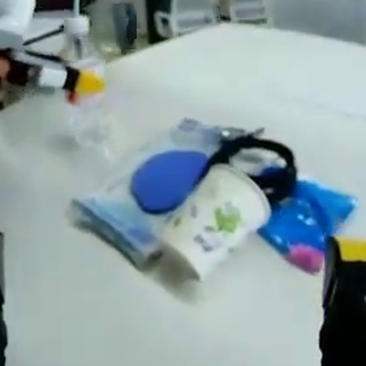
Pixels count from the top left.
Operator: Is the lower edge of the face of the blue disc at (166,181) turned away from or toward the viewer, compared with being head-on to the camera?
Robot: toward the viewer
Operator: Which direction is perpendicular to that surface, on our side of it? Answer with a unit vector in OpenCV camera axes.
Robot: x=-0.05, y=-0.72, z=-0.69
